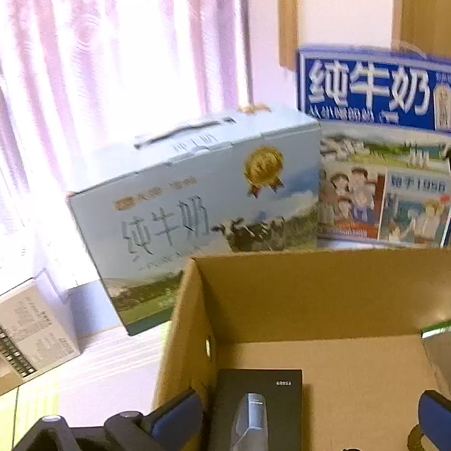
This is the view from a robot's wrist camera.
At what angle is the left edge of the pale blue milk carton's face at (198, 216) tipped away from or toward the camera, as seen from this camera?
toward by 19 degrees
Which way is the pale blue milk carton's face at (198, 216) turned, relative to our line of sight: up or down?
down
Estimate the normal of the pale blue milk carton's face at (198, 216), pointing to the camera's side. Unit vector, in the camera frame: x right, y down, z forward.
x=0.35, y=0.47, z=-0.81
